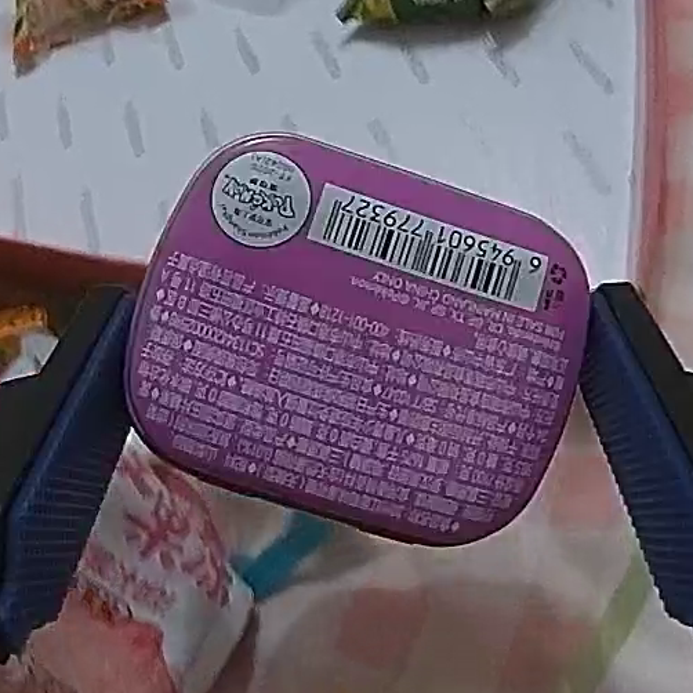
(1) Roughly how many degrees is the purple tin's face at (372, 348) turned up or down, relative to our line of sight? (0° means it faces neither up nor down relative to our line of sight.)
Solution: 4 deg up
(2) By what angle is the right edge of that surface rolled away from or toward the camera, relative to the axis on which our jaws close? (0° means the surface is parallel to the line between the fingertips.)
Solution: 6 deg away
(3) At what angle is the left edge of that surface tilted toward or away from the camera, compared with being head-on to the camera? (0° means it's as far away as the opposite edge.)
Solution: 6 deg toward
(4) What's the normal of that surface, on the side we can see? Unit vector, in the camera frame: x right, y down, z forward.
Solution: [0.08, -0.07, -0.99]
